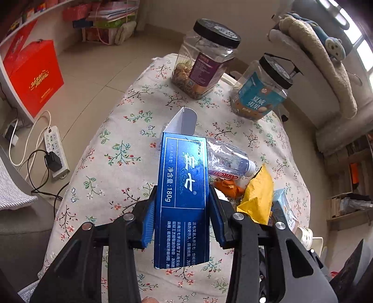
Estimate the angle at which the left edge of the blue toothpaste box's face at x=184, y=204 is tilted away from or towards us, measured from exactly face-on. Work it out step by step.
Normal (right, down, forward): x=0.23, y=-0.47, z=-0.85
Result: 13° towards.
